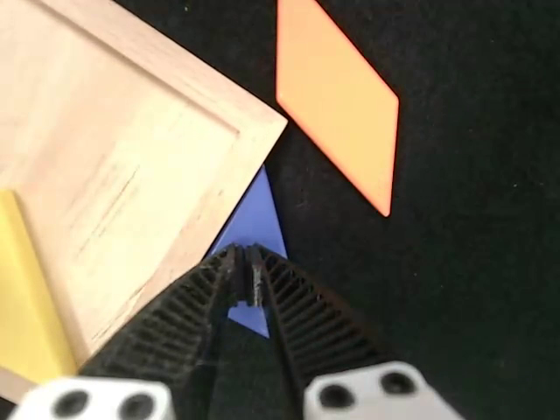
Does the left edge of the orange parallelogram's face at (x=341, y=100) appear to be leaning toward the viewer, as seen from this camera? yep
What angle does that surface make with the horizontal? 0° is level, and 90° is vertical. 1 degree
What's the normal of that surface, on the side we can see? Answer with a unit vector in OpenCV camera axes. [0.08, 0.22, -0.97]
